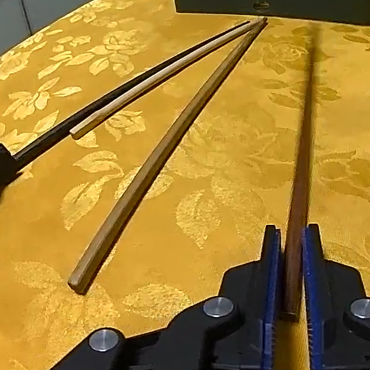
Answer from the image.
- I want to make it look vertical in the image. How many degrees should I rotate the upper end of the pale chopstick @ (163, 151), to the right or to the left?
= turn it to the left by 35 deg
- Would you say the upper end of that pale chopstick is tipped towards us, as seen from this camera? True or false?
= false
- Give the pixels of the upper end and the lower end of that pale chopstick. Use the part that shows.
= (265, 18) and (74, 291)
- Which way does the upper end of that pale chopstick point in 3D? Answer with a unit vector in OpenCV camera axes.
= (0.41, -0.69, 0.59)
